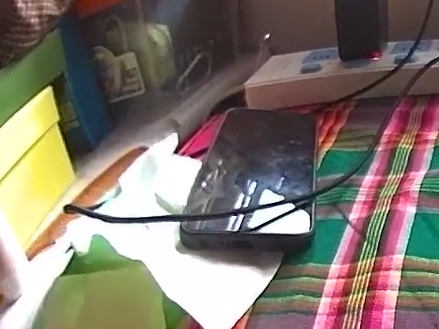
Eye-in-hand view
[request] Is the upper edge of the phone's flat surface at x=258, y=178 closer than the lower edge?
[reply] nope
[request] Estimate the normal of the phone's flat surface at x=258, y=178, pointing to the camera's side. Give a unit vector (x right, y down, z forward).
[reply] x=0.00, y=-0.88, z=-0.47
